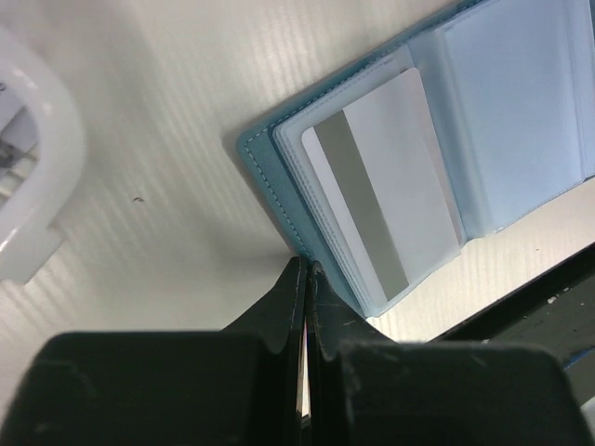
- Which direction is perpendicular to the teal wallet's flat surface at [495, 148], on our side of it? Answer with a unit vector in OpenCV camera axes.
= x=0.28, y=0.30, z=-0.91
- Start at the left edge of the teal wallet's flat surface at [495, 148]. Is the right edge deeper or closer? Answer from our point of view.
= deeper
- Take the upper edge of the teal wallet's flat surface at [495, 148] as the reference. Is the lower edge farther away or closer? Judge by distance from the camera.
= farther away
